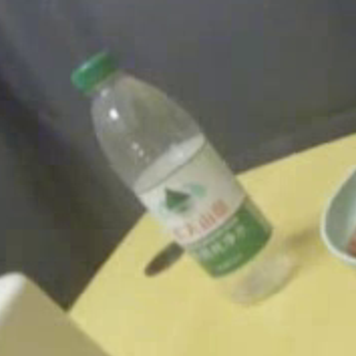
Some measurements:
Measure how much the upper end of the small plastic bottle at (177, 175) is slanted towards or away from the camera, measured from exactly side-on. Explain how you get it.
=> Ends: upper (89, 58); lower (272, 292)
Axis, lower to upper (right, down, forward): [-0.58, -0.81, -0.06]
Result: Towards the camera by 3°.
